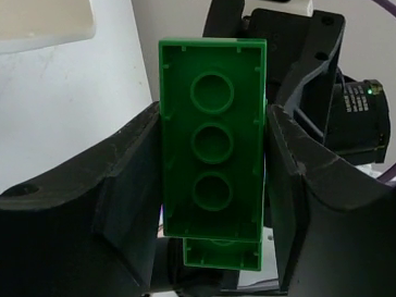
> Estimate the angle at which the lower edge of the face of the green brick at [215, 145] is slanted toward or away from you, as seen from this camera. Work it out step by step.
Normal (right, down, forward): [-0.12, 0.22, -0.97]
Result: away by 12°
